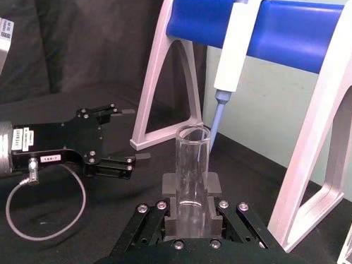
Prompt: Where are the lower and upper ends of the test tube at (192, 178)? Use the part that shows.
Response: (192, 238) and (193, 125)

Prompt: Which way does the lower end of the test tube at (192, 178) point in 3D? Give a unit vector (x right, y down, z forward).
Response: [0.00, 0.94, 0.33]

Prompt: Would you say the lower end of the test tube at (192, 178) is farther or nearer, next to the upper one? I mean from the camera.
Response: Farther

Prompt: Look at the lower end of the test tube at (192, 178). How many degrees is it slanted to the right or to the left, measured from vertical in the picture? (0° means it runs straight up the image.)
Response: 1° left

